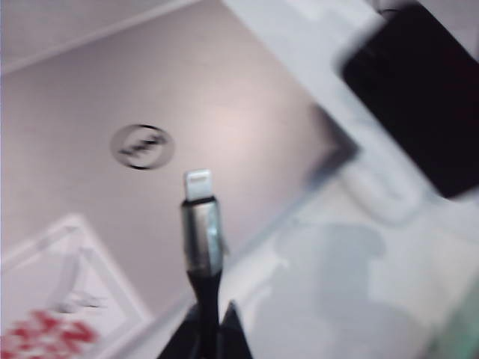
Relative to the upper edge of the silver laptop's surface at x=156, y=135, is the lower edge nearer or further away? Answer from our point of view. nearer
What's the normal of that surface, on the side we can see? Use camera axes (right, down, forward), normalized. [0.23, -0.41, -0.88]
